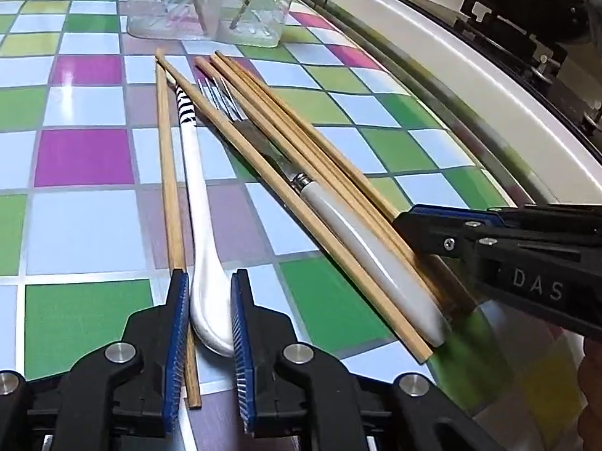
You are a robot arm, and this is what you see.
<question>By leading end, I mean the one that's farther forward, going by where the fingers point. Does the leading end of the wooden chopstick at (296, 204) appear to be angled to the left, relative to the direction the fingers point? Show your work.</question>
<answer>Ends: upper (155, 55); lower (428, 359)
Axis, lower to upper (right, down, forward): (-0.62, -0.70, 0.35)
Fingers: (-0.23, -0.36, 0.90)
Result: yes</answer>
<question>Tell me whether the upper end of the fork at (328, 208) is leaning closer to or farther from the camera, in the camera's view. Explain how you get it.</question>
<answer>Ends: upper (200, 82); lower (447, 339)
Axis, lower to upper (right, down, forward): (-0.60, -0.68, 0.42)
Result: farther</answer>
